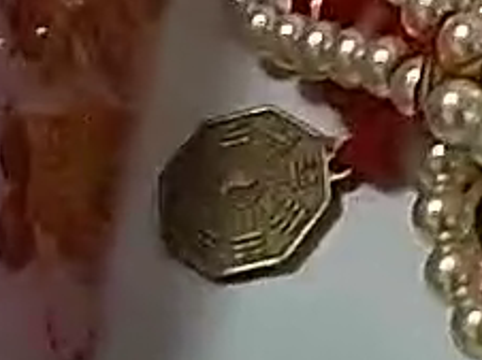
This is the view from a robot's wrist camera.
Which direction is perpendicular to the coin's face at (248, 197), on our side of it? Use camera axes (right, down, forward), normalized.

x=-0.34, y=-0.50, z=-0.80

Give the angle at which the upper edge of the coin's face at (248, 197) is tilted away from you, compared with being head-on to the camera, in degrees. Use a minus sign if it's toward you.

31

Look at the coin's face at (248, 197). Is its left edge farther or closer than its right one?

farther

